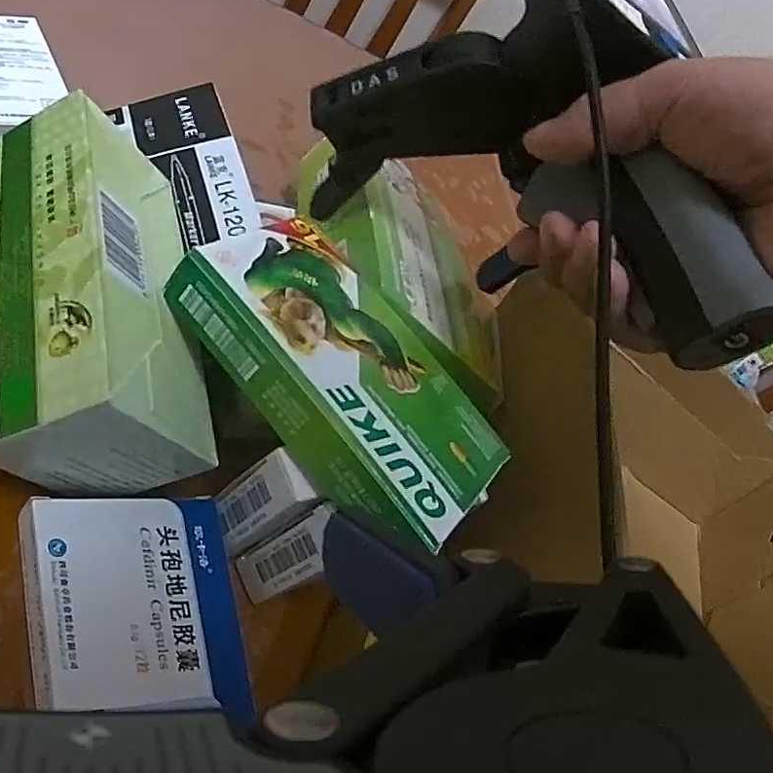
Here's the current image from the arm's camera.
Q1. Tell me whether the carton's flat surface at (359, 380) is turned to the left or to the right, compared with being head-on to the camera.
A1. Right.

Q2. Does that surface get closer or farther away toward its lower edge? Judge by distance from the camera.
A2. Closer.

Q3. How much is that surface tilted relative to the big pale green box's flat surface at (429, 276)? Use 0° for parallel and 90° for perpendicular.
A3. 15°.

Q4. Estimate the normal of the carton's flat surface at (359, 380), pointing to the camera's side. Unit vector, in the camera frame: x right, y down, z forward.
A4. [0.59, -0.56, -0.58]

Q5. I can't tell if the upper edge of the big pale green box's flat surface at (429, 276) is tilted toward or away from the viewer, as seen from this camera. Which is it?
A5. Away.

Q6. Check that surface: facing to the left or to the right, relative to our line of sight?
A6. Right.

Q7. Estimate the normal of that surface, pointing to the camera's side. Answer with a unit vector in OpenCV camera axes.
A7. [0.77, -0.47, -0.43]

